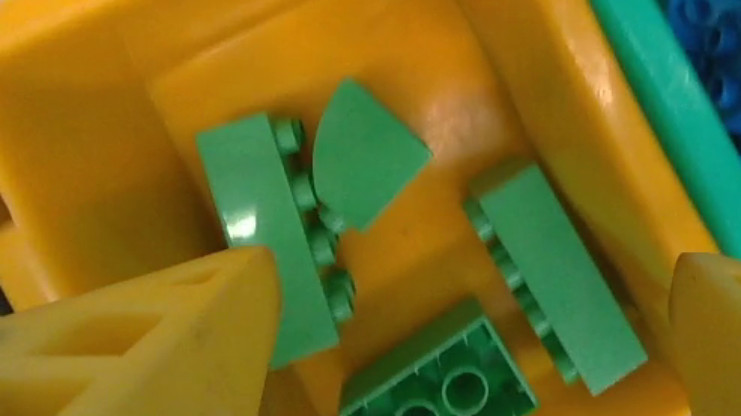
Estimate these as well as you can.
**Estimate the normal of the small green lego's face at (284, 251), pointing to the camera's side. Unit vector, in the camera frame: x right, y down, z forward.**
[-0.04, 0.14, -0.99]

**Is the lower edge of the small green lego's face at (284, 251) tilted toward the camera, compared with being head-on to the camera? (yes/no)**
No.

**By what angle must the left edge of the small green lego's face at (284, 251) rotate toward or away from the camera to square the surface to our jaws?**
Turn it 7 deg away from the camera.

